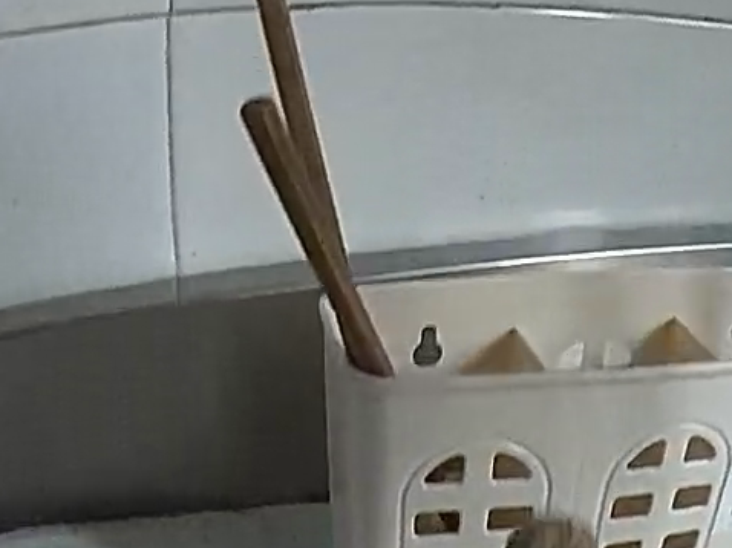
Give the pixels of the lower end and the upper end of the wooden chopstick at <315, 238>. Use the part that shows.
<382, 379> and <250, 98>
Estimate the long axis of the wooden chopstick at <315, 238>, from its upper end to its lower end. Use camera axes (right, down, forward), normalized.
x=0.30, y=0.67, z=0.68
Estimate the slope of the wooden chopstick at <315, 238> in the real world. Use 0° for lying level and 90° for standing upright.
62°.
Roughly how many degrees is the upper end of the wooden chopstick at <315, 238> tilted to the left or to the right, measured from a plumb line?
20° left.
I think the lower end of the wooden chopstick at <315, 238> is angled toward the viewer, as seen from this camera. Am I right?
No.
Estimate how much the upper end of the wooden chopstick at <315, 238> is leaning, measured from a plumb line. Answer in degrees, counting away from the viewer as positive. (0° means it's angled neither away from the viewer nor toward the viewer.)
-21
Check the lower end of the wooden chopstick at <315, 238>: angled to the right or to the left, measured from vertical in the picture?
Right.
